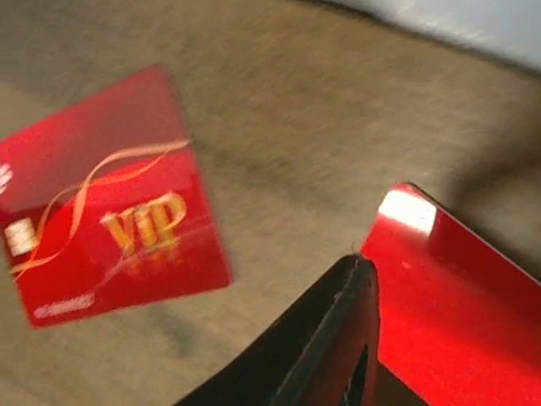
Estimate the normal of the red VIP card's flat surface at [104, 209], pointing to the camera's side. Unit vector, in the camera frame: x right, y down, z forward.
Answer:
x=-0.65, y=0.29, z=-0.71
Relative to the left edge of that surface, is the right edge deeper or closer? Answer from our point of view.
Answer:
Closer
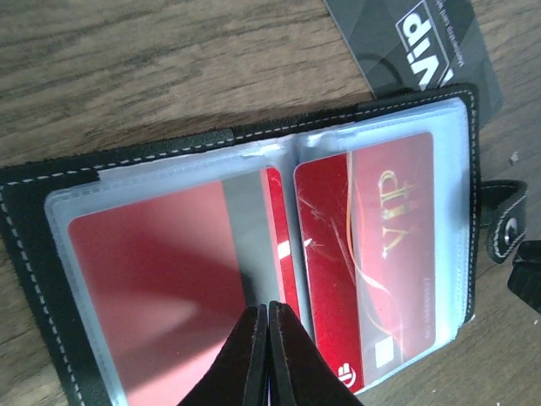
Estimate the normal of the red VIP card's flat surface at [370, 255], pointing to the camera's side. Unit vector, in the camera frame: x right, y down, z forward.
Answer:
x=0.43, y=0.20, z=-0.88
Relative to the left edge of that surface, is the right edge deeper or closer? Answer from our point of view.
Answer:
Deeper
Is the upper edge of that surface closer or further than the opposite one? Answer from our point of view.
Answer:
Closer
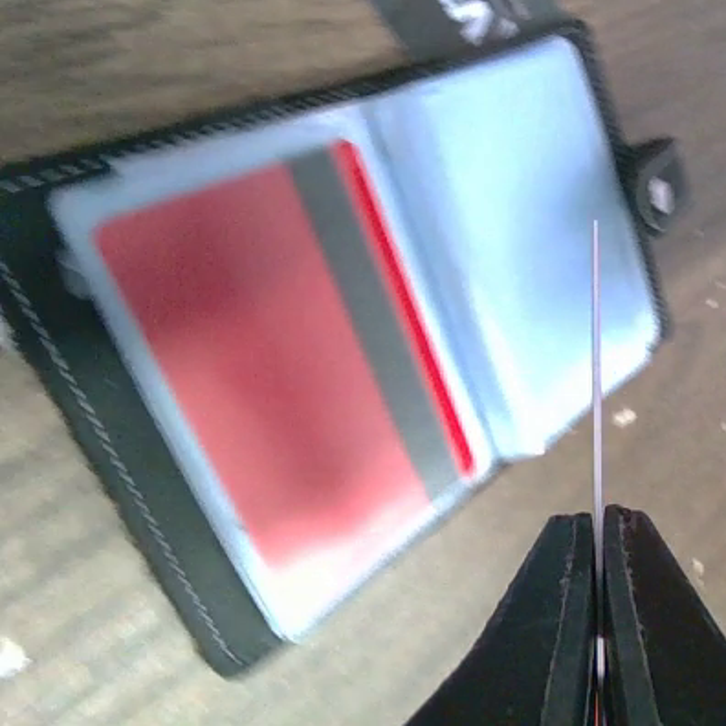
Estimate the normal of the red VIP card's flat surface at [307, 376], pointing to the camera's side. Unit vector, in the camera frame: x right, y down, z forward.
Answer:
x=0.50, y=0.09, z=-0.86
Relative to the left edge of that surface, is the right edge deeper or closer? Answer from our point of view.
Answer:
Deeper
